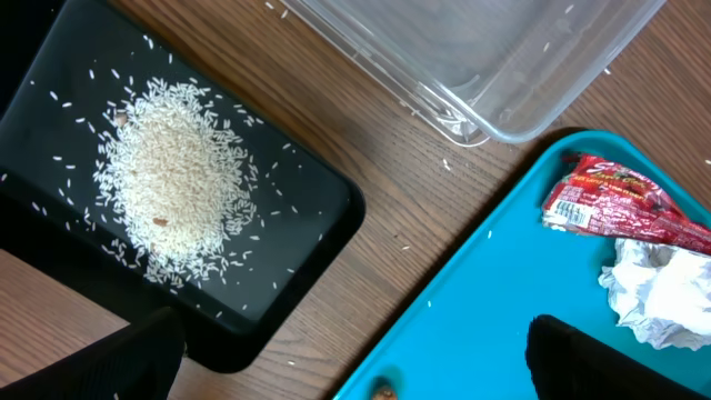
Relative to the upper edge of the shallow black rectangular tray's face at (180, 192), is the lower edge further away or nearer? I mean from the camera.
further away

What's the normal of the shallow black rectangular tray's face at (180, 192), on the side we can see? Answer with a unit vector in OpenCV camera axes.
[0.03, 0.23, -0.97]

